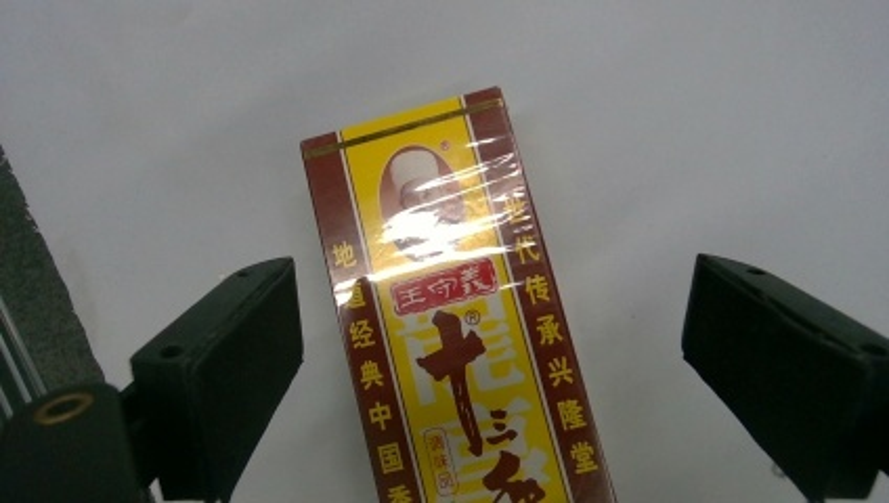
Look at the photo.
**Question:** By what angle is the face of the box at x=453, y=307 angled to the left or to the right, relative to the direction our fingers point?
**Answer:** 4 degrees left

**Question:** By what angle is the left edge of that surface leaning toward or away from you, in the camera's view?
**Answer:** 3 degrees away

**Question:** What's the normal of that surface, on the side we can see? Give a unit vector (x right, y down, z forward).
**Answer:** x=-0.07, y=-0.11, z=-0.99

